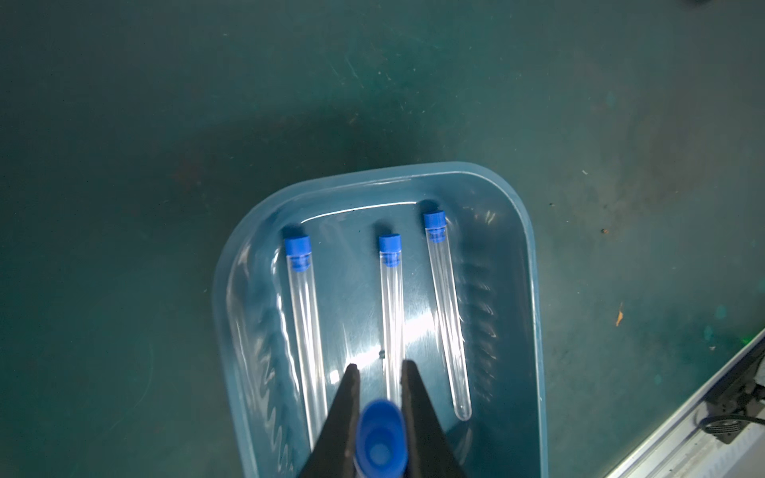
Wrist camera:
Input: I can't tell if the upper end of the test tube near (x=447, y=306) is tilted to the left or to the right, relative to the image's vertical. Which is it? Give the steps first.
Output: Ends: upper (x=432, y=212); lower (x=464, y=420)
Result: to the left
